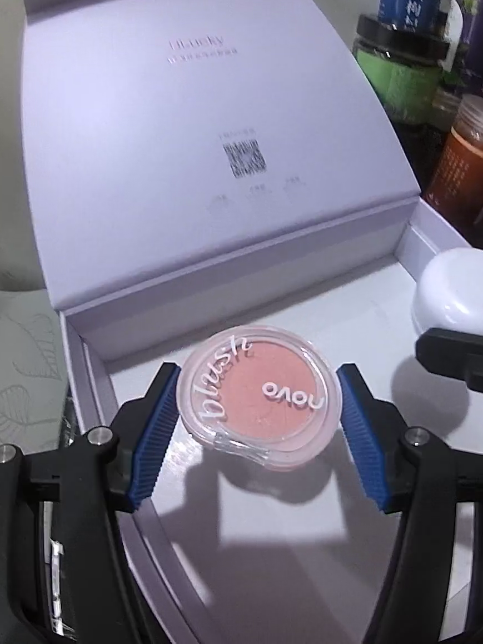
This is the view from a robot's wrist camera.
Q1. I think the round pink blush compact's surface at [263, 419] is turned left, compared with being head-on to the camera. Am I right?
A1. No

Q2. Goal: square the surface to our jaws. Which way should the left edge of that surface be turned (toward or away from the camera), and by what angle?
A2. Turn it away from the camera by 10 degrees

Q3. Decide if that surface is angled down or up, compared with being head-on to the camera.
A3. Up

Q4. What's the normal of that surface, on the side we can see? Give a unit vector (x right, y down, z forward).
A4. [0.14, -0.55, -0.83]

